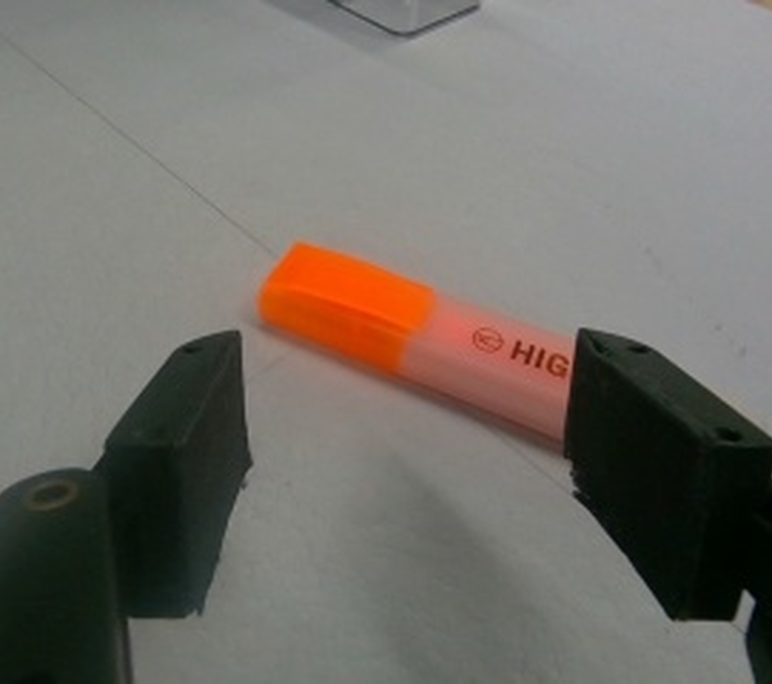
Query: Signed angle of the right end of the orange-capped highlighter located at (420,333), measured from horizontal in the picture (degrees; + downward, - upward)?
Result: 20
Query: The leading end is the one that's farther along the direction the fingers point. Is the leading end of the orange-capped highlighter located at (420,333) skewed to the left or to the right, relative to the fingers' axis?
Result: to the left
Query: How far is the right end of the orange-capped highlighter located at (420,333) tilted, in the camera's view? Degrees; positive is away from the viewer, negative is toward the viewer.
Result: -7
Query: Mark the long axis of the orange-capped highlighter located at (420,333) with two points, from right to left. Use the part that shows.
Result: (580,392) and (267,276)
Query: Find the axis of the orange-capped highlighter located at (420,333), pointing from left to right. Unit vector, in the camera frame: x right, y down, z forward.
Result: (0.92, 0.35, -0.16)
